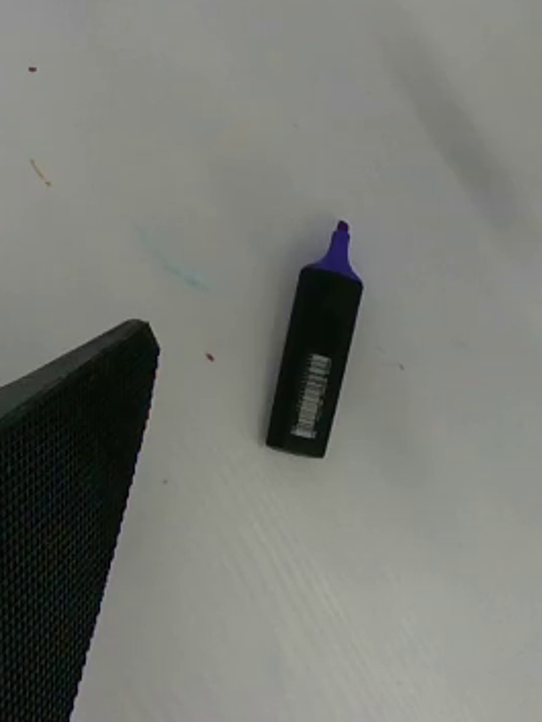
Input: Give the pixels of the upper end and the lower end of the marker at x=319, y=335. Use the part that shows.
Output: x=344, y=222 and x=293, y=453
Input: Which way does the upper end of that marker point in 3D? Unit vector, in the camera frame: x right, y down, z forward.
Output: [0.22, -0.95, 0.24]
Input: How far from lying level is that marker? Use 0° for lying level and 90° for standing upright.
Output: 1°.
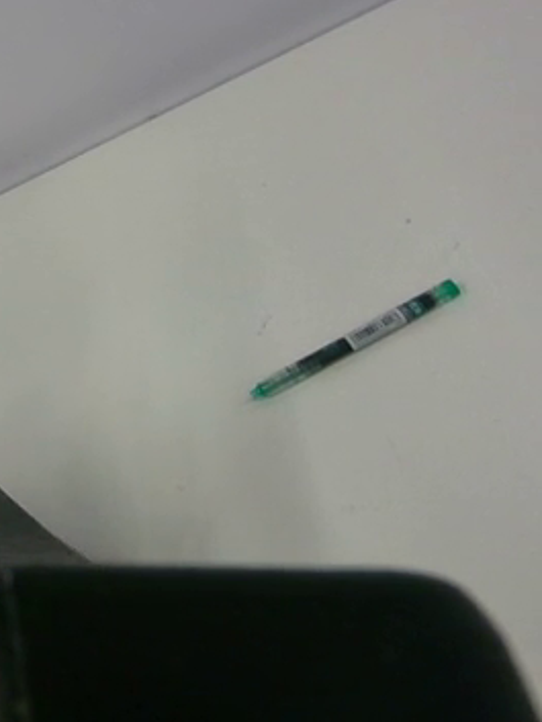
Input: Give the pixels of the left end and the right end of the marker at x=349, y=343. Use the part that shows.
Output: x=252, y=396 and x=458, y=285
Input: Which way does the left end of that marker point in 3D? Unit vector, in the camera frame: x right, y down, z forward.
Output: [-0.85, 0.52, -0.03]
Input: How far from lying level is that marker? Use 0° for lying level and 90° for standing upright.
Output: 1°.
